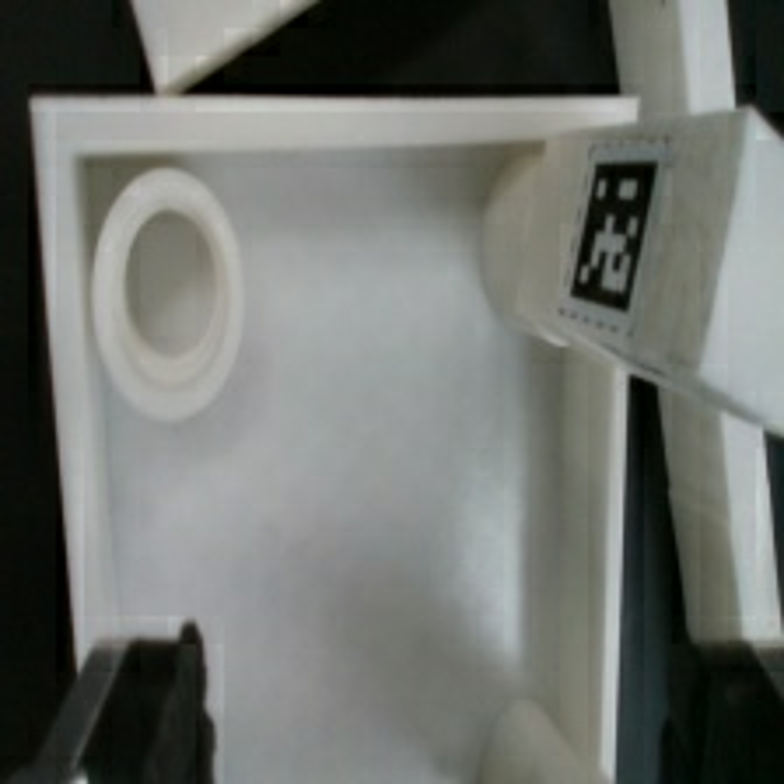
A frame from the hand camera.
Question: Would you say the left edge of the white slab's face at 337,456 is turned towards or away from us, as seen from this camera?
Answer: towards

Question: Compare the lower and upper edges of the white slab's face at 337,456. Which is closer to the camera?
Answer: upper

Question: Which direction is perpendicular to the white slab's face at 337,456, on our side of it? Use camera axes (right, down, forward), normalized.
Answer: x=0.36, y=0.20, z=-0.91

